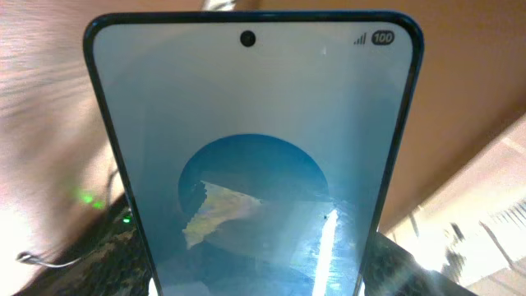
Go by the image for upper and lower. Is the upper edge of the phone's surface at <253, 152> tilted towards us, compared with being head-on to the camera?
Yes
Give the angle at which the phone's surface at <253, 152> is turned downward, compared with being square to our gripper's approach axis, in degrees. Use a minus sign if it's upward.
-1
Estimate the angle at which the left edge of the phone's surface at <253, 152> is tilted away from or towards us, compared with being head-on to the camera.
4° away
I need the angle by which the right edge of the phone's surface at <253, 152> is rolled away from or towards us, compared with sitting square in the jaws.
1° towards
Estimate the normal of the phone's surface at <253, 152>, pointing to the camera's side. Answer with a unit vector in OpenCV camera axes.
(-0.03, 0.42, -0.91)
